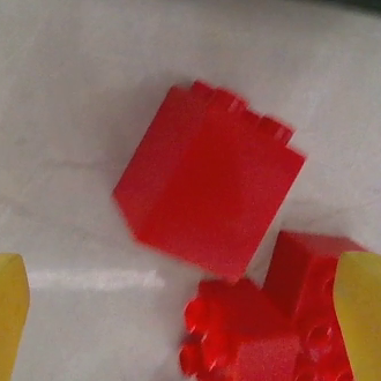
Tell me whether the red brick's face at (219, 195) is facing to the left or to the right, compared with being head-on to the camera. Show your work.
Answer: Normal (right, down, forward): (0.31, 0.33, -0.89)
Result: to the right
